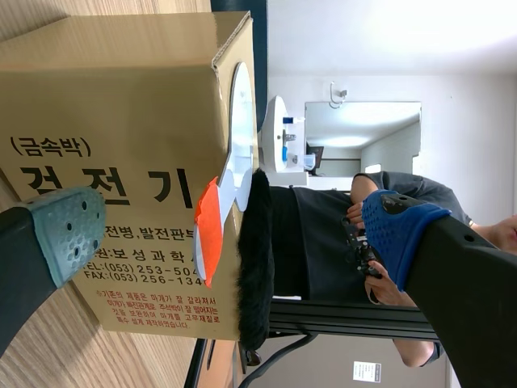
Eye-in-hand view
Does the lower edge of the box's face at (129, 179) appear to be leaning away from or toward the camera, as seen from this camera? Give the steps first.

Normal (right, down, forward): (-0.11, 0.61, -0.78)
Result: Away from the camera

